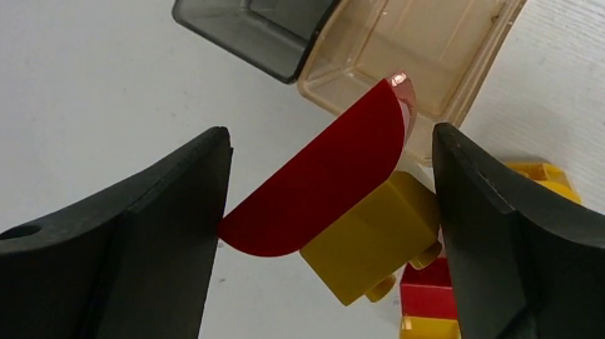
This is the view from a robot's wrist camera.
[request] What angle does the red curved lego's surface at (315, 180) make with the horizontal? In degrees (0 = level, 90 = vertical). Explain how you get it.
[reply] Normal (right, down, forward): x=-0.25, y=0.29, z=-0.92
Up: x=-0.36, y=0.30, z=-0.88
Result: 6°
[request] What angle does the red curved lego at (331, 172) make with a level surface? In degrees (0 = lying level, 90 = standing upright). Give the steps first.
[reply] Ends: right (418, 90); left (237, 259)
Axis, left to right (right, down, forward): x=0.67, y=-0.63, z=-0.39
Up: x=-0.36, y=0.30, z=-0.88
Result: 5°
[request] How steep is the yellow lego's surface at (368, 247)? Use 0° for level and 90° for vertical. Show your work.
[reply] Normal (right, down, forward): x=-0.22, y=0.32, z=-0.92
Up: x=-0.36, y=0.30, z=-0.88
Result: 8°
